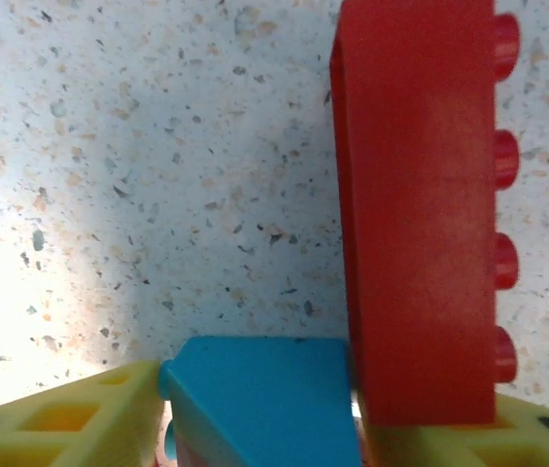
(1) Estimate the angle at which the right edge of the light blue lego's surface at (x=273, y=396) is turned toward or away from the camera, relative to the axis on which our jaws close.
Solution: Toward the camera by 3 deg.
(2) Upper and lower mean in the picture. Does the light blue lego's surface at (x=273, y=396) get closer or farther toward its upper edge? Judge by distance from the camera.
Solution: Farther.
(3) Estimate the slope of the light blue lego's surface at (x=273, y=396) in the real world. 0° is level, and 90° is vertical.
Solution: 83 deg.
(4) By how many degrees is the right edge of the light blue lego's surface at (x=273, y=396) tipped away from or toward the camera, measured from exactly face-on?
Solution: Toward the camera by 4 deg.
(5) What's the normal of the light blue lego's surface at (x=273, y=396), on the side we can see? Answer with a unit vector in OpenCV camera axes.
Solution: x=-0.05, y=-0.96, z=-0.28
